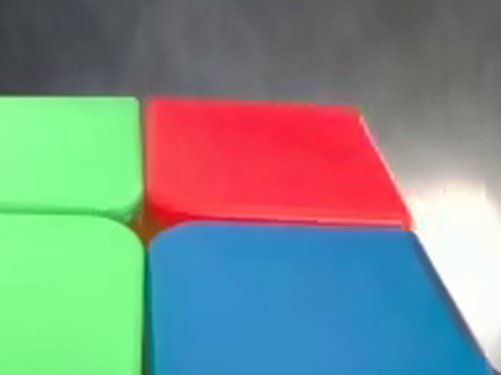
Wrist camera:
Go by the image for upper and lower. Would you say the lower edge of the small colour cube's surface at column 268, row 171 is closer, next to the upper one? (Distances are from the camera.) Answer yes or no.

yes

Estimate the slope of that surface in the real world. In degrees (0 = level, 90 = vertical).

65°

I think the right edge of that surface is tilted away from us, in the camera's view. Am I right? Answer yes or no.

yes

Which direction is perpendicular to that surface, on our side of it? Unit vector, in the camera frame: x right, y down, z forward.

x=0.08, y=-0.84, z=-0.53

